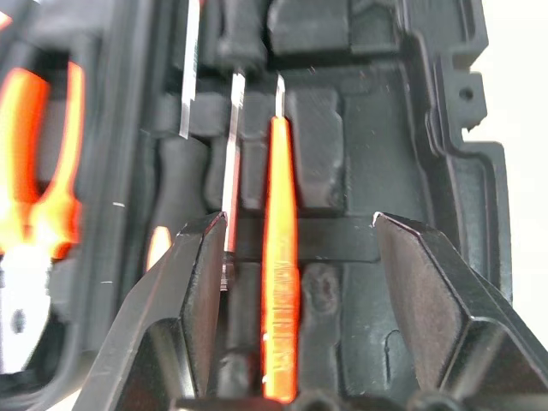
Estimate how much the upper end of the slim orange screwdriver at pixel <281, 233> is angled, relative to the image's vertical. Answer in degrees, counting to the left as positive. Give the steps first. Ends: upper <280, 74>; lower <281, 402>
Result: 0
